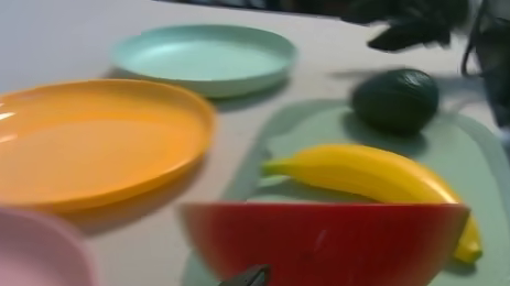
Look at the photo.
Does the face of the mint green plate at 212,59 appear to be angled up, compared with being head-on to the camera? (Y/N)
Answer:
Y
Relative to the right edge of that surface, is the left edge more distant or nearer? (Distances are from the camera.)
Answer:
more distant
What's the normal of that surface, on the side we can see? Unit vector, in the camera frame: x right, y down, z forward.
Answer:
x=-0.08, y=-0.89, z=-0.46
